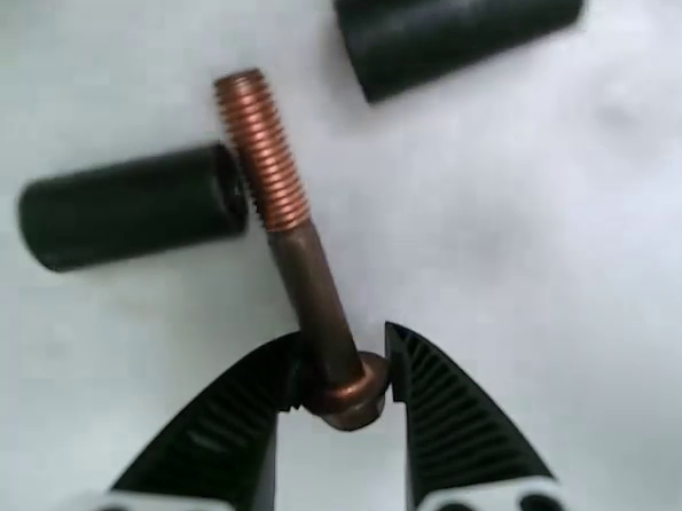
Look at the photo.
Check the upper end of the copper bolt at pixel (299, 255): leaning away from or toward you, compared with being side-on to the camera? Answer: Toward me
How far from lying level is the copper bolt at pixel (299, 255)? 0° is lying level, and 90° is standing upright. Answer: 11 degrees
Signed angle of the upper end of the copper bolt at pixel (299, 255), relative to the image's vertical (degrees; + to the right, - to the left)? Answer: -20
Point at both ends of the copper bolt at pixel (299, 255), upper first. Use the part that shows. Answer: (233, 74) and (361, 428)
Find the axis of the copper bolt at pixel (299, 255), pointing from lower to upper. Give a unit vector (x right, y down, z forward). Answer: [-0.29, -0.89, -0.35]
